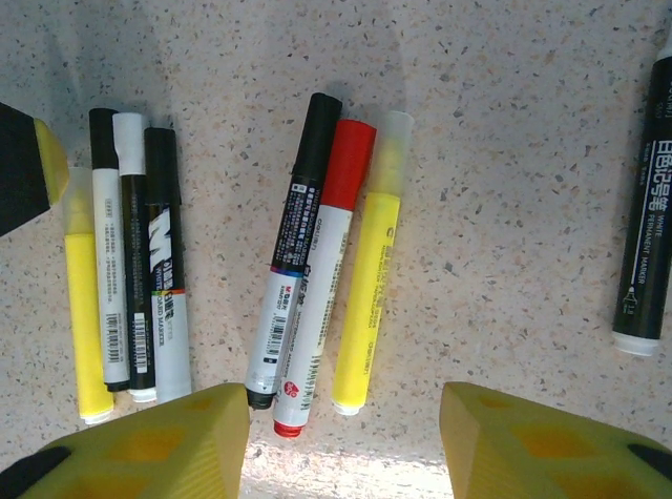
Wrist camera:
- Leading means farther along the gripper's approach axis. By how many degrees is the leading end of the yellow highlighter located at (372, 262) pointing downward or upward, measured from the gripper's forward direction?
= Up by 65 degrees
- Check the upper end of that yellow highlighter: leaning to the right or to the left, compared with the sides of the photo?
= Right
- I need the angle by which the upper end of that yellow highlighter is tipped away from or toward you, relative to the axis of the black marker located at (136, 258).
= Toward by 1 degree
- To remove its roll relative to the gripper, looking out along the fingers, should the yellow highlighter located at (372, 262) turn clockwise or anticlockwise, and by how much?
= Turn it anticlockwise by 11 degrees
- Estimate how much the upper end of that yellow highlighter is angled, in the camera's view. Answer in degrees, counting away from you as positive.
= -2
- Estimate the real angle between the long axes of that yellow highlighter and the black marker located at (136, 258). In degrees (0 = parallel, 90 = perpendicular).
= 13 degrees
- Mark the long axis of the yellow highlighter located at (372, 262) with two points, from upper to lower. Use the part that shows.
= (398, 111) and (347, 415)
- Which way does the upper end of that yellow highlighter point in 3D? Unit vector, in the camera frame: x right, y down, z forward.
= (0.16, -0.99, -0.02)
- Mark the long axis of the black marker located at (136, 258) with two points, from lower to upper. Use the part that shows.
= (144, 402) and (130, 113)
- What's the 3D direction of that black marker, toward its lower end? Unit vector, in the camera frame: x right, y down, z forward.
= (0.06, 1.00, -0.02)
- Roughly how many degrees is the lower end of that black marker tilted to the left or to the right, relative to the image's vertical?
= Right by 3 degrees
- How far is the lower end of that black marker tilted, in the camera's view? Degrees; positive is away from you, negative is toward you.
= -1
